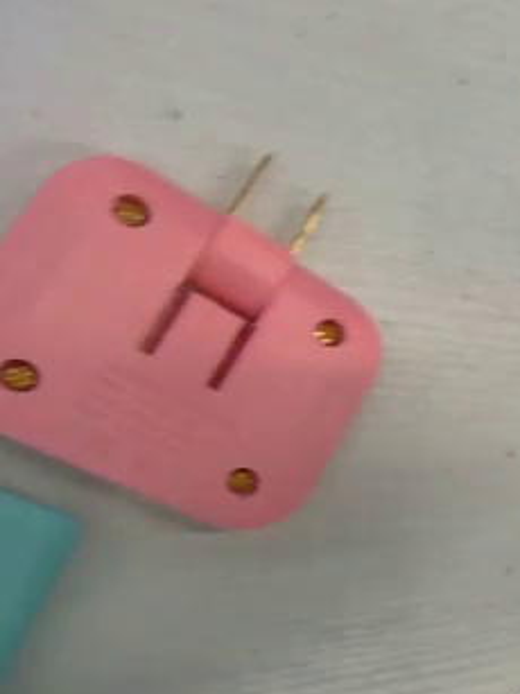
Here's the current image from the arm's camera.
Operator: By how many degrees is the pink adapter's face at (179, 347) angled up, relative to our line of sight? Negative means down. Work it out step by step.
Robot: Normal (right, down, forward): (0.21, -0.09, -0.97)
Result: 5
